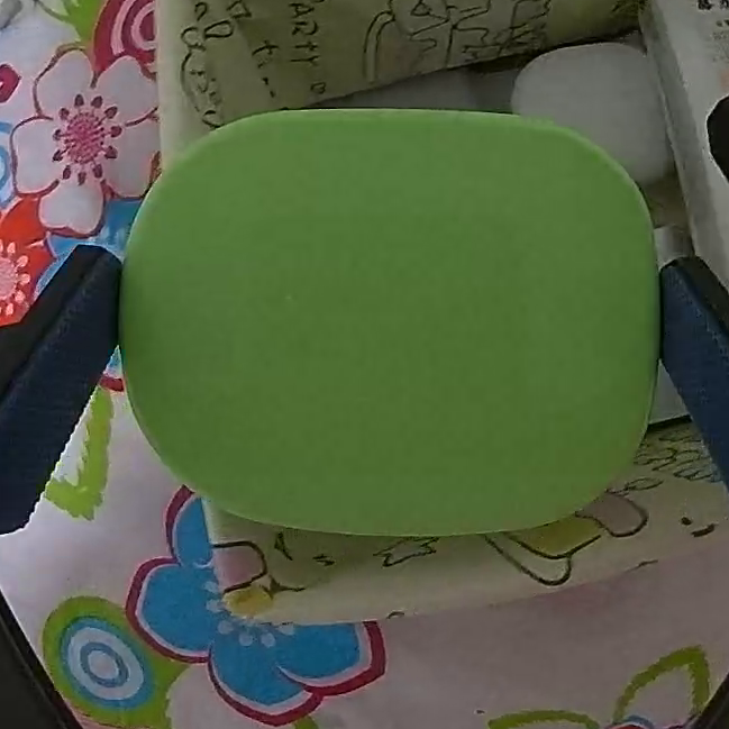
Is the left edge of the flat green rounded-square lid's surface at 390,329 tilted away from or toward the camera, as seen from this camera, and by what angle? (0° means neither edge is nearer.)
Away from the camera by 1 degree.

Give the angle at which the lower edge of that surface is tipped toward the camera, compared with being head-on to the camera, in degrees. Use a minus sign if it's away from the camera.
-3

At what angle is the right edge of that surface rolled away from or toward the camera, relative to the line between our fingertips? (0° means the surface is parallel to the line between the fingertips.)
Toward the camera by 2 degrees.

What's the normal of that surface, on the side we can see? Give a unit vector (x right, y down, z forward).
[-0.05, 0.11, -0.99]

